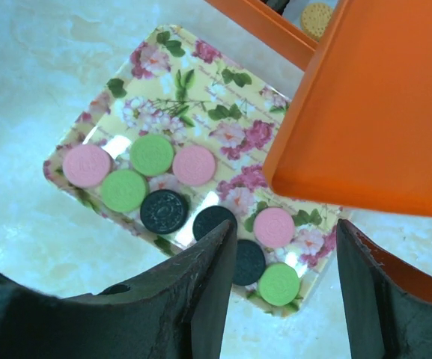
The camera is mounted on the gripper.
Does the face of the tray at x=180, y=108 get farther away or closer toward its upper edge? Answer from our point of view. Farther away.
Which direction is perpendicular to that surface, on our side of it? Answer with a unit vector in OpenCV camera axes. (-0.01, -0.17, -0.99)
